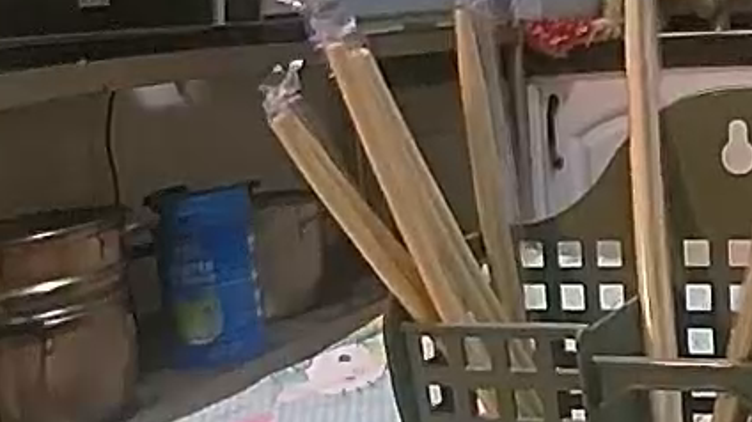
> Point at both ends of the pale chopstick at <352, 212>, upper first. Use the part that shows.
<274, 102> and <434, 319>
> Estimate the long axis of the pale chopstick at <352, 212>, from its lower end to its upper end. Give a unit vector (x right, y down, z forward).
x=-0.60, y=-0.77, z=-0.20
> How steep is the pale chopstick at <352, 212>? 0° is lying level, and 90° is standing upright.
59°
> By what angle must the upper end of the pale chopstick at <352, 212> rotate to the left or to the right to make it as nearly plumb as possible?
Turn it right by 31°
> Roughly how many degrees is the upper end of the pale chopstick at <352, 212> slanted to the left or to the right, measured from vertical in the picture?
Left by 36°
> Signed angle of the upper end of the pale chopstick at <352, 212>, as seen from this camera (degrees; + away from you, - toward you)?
-11
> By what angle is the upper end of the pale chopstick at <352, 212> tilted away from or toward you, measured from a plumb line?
Toward by 5°
